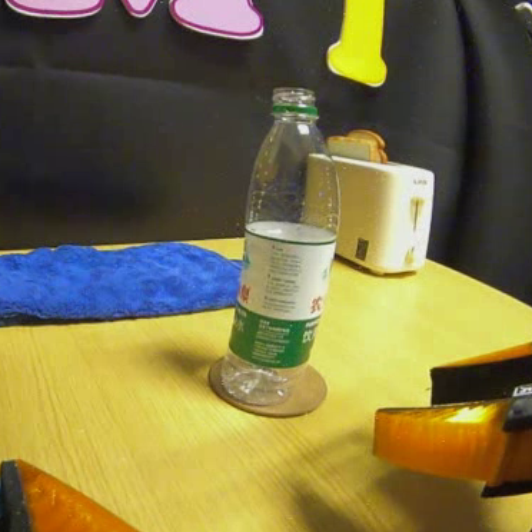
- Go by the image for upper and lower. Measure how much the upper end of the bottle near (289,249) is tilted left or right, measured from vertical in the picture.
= 7° right
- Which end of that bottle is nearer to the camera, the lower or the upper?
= upper
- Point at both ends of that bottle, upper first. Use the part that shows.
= (291,88) and (252,407)
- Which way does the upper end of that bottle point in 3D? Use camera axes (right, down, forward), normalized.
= [0.13, -0.97, -0.19]
